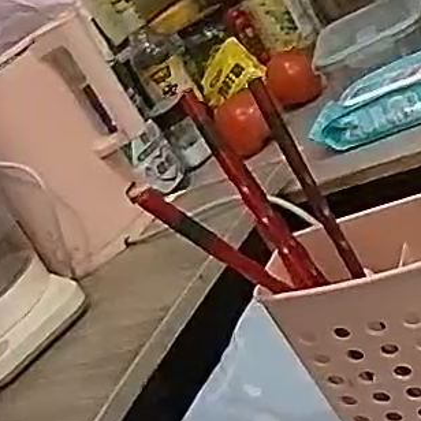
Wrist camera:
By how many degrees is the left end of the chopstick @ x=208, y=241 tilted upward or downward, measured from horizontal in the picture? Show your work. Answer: Ends: left x=130, y=187; right x=287, y=293
Result: up by 34°
